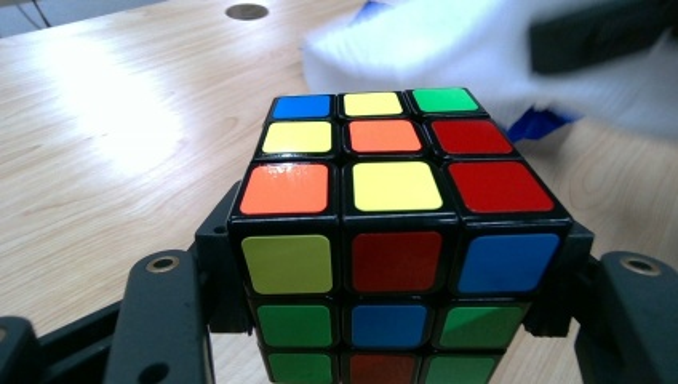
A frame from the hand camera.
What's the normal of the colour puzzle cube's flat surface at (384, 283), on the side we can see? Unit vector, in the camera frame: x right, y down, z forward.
[-0.03, 0.52, -0.86]
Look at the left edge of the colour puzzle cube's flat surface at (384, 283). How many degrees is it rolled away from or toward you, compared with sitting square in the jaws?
2 deg away from me
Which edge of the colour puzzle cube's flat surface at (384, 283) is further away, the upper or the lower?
The lower edge
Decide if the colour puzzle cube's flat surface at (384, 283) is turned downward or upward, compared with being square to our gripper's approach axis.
Downward
